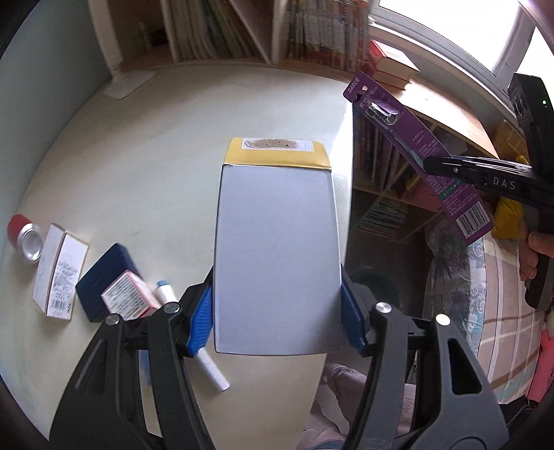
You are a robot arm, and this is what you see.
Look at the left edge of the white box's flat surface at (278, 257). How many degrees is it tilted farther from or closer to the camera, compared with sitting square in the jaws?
3 degrees closer to the camera

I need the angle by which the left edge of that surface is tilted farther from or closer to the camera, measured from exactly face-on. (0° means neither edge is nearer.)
4 degrees closer to the camera

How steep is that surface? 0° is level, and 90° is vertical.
8 degrees

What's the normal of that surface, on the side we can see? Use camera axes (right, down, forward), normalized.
[0.06, -0.28, -0.96]

